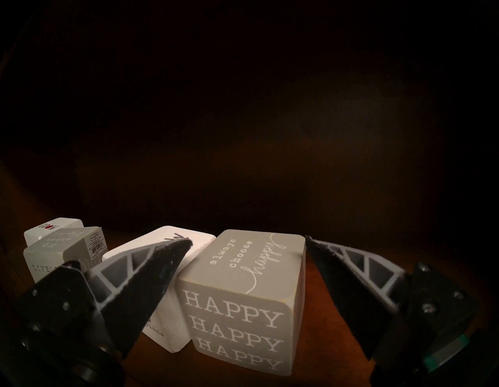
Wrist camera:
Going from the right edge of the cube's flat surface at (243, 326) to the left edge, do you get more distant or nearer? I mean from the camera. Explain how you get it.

Normal (right, down, forward): (-0.30, 0.31, -0.90)
Result: More distant.

